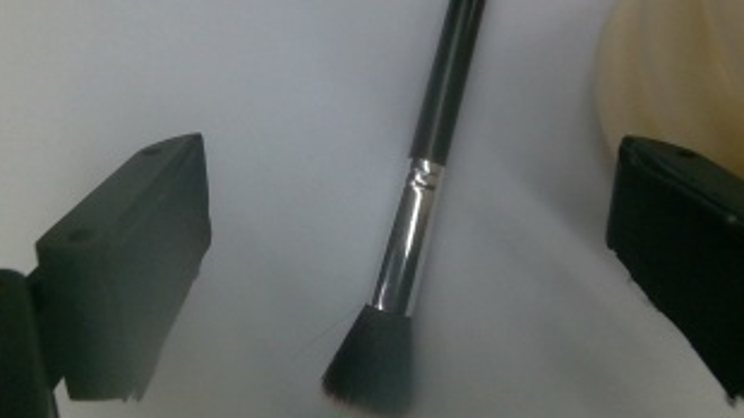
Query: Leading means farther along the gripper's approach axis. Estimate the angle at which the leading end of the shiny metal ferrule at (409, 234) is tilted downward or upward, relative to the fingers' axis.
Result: Up by 57 degrees
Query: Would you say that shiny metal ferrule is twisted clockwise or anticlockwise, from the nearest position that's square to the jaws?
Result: Clockwise
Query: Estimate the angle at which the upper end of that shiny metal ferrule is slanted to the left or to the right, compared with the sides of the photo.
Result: Right by 14 degrees
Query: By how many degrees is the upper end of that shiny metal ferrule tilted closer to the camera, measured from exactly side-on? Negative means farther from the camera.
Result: -5
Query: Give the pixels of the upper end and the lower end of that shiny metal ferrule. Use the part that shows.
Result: (428, 160) and (389, 312)
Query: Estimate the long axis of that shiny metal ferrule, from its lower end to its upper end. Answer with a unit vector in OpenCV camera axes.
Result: x=0.27, y=-0.96, z=0.11
